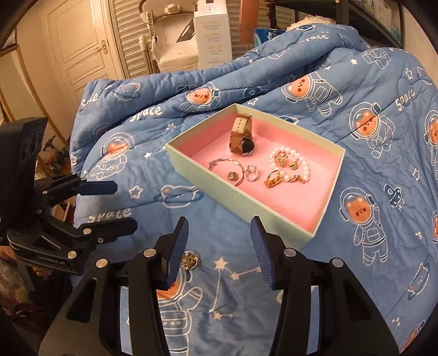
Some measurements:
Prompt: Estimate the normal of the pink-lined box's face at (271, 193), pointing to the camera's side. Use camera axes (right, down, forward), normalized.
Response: x=-0.08, y=-0.63, z=-0.77

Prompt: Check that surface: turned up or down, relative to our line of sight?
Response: Up.

